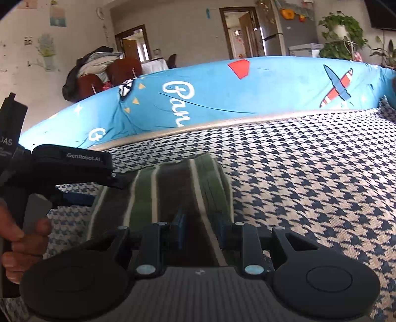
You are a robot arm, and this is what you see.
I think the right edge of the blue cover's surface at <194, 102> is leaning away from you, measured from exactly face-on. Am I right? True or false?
false

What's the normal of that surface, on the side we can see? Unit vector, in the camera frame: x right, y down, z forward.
x=-0.12, y=0.17, z=-0.98

